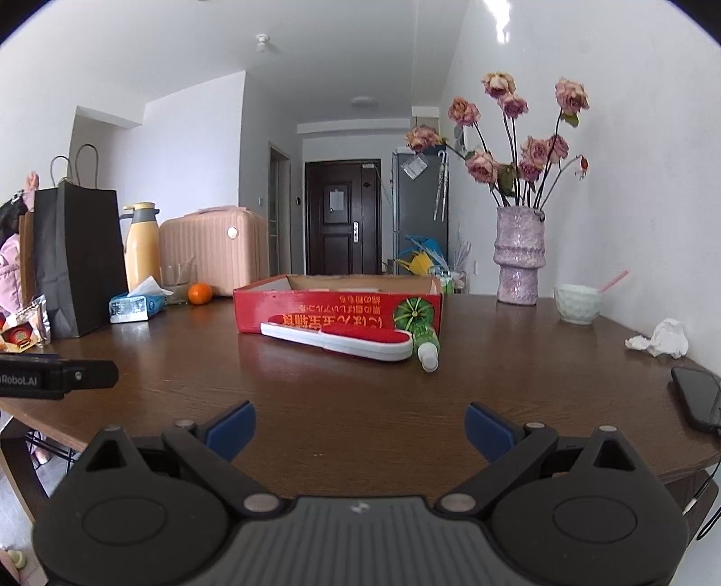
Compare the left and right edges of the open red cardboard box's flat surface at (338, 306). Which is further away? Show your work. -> Normal (right, down, forward): x=-0.15, y=0.18, z=-0.97
Result: left
